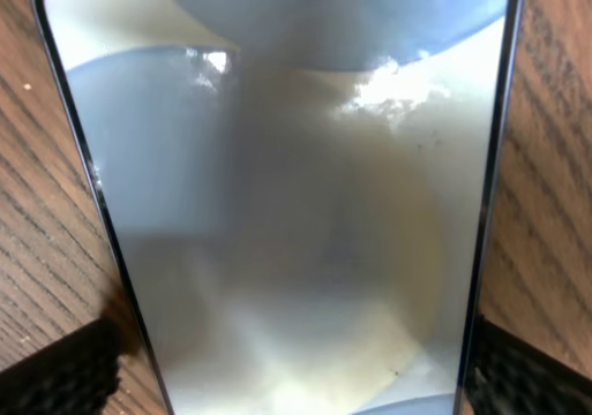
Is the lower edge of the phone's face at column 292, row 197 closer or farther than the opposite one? Farther.
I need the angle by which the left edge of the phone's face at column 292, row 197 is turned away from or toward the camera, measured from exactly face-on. 2 degrees toward.
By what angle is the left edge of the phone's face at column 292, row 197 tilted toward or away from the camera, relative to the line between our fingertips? 0 degrees.
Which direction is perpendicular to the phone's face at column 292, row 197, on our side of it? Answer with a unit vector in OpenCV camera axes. [0.04, 0.39, -0.92]
